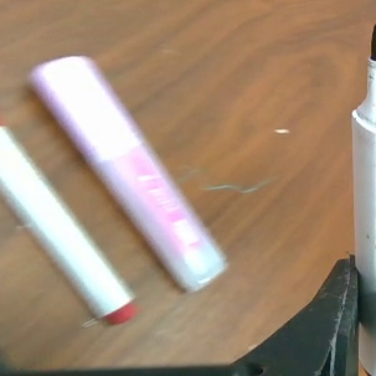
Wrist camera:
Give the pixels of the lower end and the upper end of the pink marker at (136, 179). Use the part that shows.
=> (209, 282) and (52, 60)
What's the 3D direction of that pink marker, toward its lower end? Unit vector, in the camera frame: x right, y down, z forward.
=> x=0.53, y=0.85, z=0.05
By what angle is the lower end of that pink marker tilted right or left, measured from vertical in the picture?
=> 35° right
